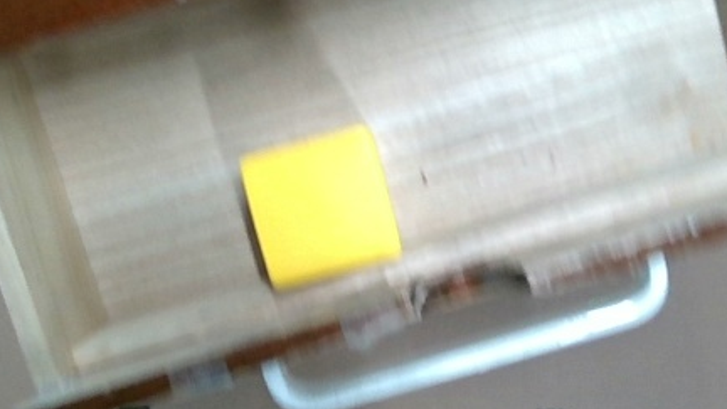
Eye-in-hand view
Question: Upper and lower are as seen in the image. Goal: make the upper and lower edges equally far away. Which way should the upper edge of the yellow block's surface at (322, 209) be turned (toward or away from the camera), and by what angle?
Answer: 0 degrees.

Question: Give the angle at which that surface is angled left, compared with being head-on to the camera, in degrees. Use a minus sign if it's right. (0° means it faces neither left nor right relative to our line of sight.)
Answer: 5

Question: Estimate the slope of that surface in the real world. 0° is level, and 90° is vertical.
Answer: 4 degrees.

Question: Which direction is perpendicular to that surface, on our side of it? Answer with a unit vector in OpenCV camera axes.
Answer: x=-0.03, y=-0.01, z=-1.00

